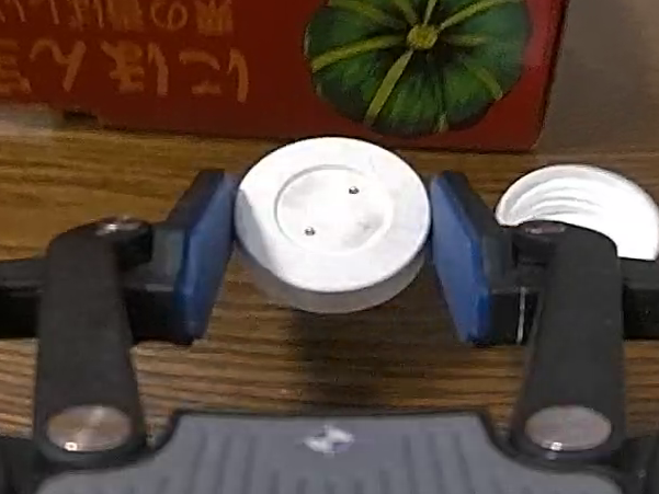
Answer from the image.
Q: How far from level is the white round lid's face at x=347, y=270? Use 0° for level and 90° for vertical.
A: 6 deg
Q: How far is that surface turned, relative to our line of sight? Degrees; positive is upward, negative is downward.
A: 35
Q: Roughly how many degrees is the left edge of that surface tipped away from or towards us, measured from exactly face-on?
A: towards by 4 deg
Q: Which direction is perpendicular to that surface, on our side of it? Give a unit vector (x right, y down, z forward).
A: [0.04, -0.60, -0.80]
